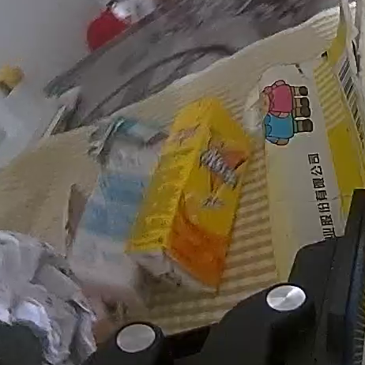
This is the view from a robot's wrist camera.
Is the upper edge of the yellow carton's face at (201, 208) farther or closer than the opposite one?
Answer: farther
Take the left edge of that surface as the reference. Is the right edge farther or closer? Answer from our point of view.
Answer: farther
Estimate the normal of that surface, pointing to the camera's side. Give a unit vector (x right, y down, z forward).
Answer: x=0.70, y=-0.20, z=-0.68
